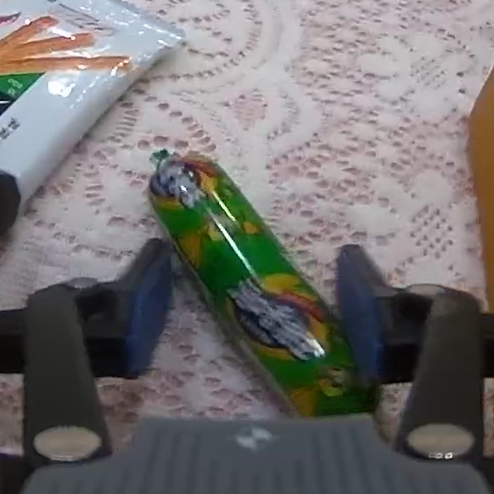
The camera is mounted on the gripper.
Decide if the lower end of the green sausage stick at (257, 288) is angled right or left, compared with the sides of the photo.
Right
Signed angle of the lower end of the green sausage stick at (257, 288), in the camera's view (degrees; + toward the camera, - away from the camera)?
18
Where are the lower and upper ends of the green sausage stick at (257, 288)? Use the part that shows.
(354, 424) and (163, 149)
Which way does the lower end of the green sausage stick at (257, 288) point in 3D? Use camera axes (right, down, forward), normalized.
(0.53, 0.77, -0.35)
